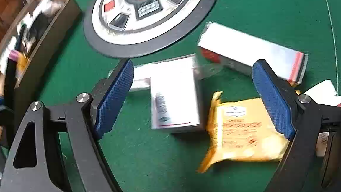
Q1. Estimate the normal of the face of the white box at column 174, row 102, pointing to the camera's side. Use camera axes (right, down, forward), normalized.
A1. (-0.33, -0.28, -0.90)

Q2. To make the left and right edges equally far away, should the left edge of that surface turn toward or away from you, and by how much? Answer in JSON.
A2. {"turn": "toward", "degrees": 19}

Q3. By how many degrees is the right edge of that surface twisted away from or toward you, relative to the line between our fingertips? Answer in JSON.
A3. {"direction": "toward", "degrees": 13}

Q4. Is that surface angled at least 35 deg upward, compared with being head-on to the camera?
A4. No.

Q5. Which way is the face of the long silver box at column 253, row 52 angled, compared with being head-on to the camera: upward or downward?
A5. Up.

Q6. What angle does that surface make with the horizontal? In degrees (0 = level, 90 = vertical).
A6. 1 deg.

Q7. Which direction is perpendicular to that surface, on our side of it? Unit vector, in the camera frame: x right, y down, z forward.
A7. (-0.33, -0.26, -0.91)

